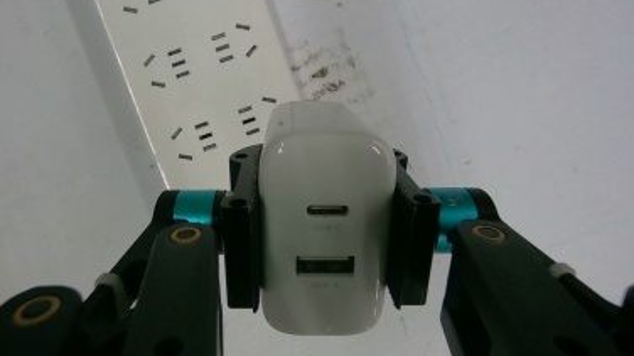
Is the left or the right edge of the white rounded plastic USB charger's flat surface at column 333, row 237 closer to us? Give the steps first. Normal (right, down, forward): [0.10, 0.29, -0.95]
Result: left
